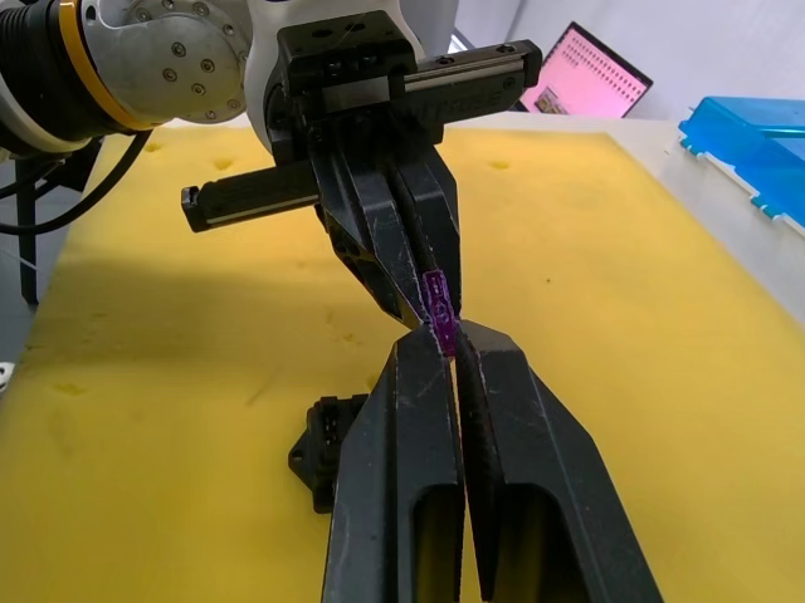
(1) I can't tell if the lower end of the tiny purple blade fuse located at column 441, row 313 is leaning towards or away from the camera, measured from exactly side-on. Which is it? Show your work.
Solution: Ends: lower column 450, row 356; upper column 432, row 271
Axis, upper to lower (right, down, forward): [0.07, 0.60, -0.80]
Result: towards
